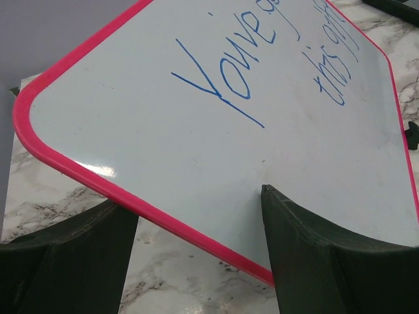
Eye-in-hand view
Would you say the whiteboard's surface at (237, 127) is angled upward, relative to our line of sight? yes
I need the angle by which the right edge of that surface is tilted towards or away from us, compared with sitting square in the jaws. 32 degrees away
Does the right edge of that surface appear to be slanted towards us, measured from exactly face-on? no
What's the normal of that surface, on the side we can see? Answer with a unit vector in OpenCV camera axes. x=0.51, y=-0.38, z=-0.77
